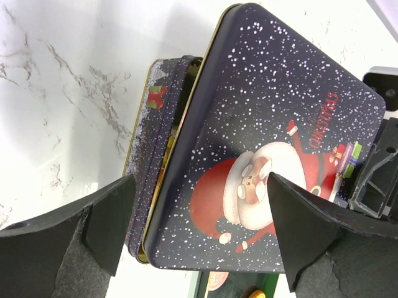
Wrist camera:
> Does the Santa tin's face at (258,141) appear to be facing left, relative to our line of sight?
No.
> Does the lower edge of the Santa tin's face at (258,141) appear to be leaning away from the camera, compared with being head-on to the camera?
Yes.
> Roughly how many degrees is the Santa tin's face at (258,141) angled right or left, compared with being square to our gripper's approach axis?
Right by 28°.
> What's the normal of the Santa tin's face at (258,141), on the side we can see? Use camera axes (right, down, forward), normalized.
(0.39, 0.28, -0.87)
